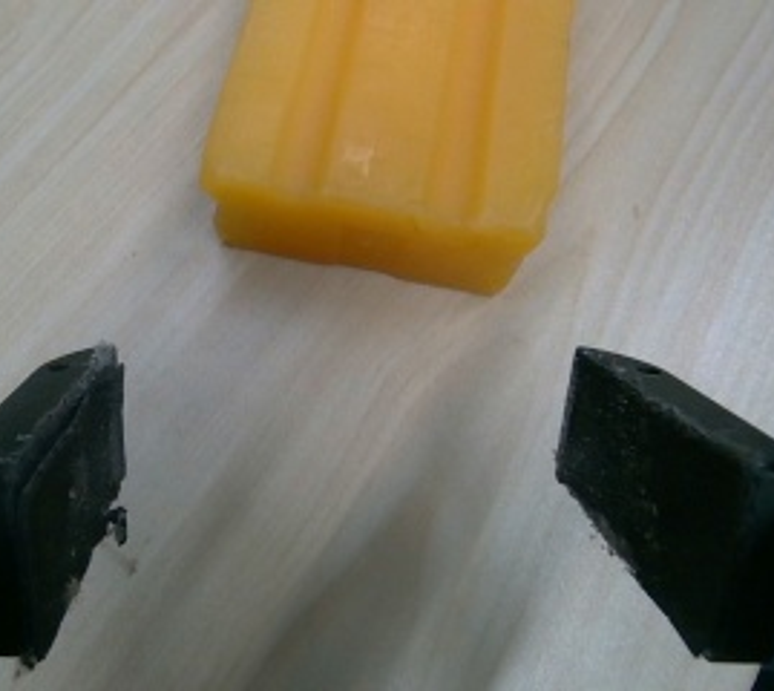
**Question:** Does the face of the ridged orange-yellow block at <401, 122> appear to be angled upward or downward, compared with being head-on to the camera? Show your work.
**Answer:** Normal (right, down, forward): [0.12, -0.29, -0.95]
Result: upward

